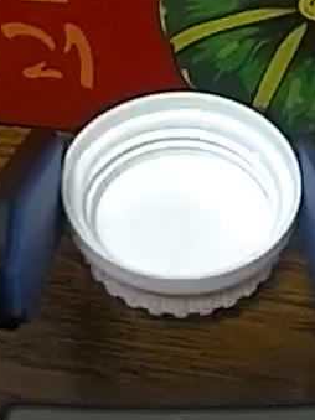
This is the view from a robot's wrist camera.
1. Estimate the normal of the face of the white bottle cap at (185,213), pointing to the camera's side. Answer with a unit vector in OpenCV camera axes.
(-0.02, -0.56, -0.83)
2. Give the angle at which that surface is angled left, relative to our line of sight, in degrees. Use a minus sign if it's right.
0
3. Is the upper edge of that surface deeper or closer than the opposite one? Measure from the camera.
deeper
